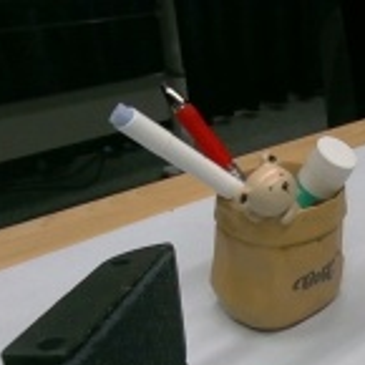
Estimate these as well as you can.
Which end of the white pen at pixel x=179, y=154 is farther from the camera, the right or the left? right
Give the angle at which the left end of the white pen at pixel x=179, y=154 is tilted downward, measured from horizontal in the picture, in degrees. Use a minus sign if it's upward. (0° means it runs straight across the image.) -33
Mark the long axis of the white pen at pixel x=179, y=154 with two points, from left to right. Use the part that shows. x=113, y=111 and x=240, y=193
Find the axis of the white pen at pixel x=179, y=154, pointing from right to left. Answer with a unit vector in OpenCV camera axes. [-0.84, -0.51, -0.19]
